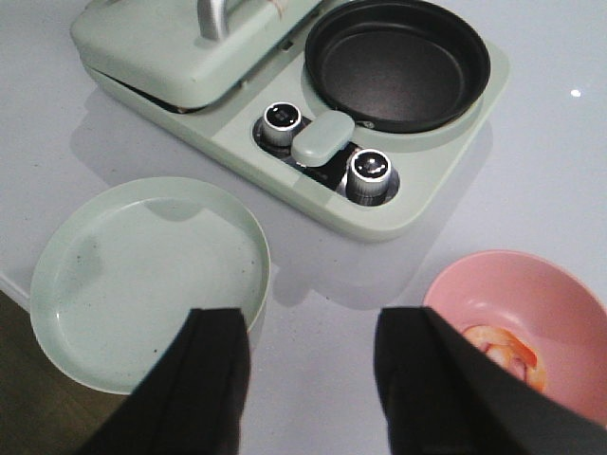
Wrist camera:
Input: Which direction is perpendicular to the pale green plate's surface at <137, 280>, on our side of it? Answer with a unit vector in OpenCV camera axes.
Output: [0.02, -0.49, -0.87]
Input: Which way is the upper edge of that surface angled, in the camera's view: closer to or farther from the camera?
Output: farther
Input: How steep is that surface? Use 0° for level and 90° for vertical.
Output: 1°
